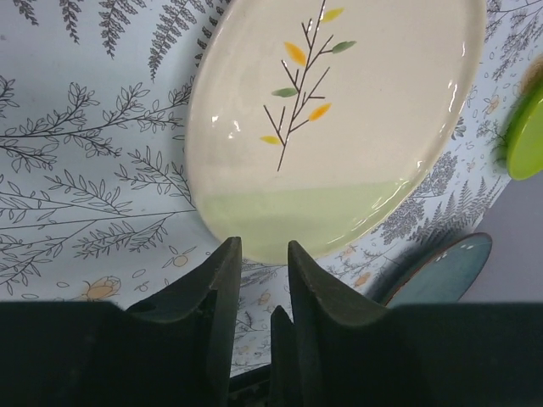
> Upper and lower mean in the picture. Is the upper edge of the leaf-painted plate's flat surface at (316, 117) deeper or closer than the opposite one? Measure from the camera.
Closer
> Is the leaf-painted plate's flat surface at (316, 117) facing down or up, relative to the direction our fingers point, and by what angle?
Up by 9 deg
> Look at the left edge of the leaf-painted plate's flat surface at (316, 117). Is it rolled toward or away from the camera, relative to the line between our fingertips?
Toward
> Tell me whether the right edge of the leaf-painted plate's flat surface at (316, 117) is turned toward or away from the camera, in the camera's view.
Away
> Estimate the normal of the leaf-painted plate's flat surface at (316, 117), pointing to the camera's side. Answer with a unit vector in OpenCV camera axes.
[0.50, 0.57, -0.65]
